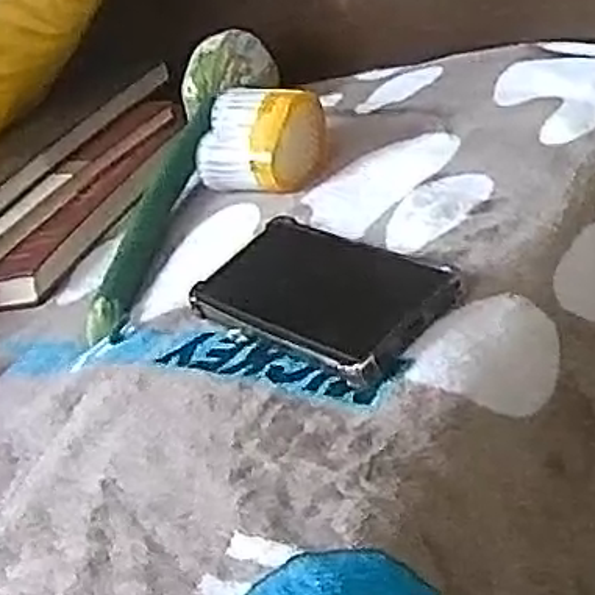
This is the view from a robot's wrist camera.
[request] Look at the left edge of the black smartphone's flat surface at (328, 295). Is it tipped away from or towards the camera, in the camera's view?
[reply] Away from the camera.
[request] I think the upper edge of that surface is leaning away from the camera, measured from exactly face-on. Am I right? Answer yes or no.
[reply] Yes.
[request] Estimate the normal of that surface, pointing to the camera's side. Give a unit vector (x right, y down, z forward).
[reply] x=-0.38, y=-0.80, z=-0.47
